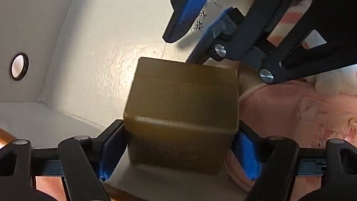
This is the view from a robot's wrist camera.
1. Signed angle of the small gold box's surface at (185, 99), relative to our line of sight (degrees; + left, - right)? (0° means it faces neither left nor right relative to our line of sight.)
-2
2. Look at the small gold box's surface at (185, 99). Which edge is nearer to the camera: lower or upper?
The lower edge.
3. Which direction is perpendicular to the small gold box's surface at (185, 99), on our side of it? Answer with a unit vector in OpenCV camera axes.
(0.01, -0.57, -0.82)
